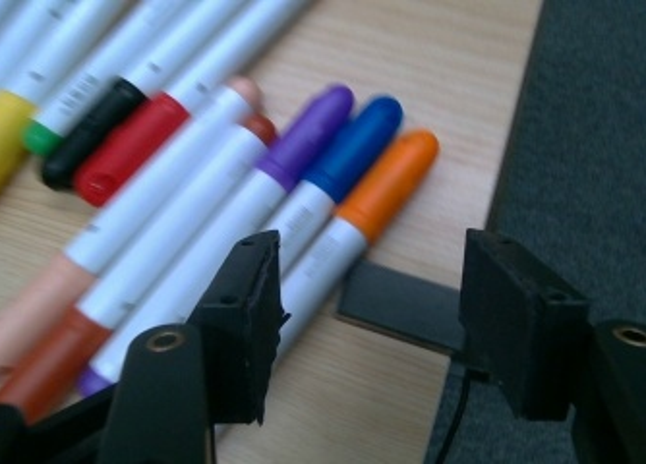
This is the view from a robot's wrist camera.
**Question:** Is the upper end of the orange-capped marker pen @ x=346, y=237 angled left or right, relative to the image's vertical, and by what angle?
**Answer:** right by 38 degrees

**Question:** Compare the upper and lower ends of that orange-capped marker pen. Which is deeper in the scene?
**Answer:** the upper end

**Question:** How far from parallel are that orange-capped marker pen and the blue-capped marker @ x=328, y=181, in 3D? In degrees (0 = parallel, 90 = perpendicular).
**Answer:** 1 degree

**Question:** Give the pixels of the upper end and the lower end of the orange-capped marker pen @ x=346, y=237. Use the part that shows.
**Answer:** x=428, y=131 and x=264, y=344

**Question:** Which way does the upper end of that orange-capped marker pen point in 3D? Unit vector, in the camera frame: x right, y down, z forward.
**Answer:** x=0.60, y=-0.75, z=0.28

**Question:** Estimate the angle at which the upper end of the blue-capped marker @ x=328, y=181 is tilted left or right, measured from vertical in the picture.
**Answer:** right by 39 degrees

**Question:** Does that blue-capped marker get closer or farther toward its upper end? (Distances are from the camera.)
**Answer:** farther

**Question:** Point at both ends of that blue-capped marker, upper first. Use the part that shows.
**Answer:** x=394, y=100 and x=265, y=259

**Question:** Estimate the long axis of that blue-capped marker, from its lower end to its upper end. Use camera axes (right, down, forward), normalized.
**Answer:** x=0.59, y=-0.76, z=0.27

